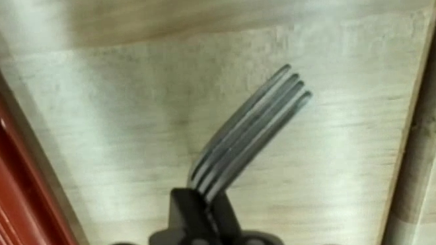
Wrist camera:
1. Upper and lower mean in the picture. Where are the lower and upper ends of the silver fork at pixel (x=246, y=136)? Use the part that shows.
(x=195, y=192) and (x=301, y=75)
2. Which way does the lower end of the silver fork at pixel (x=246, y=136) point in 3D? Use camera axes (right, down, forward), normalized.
(-0.65, 0.75, -0.05)
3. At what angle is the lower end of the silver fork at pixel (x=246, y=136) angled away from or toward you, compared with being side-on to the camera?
4 deg toward me.
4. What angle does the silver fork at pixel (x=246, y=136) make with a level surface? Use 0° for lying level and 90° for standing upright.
16 deg.
